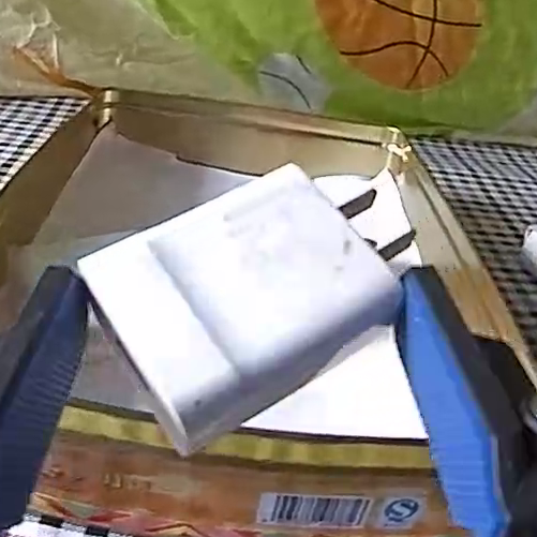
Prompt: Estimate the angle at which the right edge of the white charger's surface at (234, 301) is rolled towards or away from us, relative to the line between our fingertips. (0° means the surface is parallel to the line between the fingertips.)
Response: away from us by 4°

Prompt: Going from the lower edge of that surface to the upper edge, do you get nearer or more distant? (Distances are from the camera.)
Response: more distant

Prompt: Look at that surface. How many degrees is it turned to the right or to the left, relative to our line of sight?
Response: to the right by 6°

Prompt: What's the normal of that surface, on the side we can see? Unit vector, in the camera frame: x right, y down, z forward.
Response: [0.13, -0.50, -0.85]

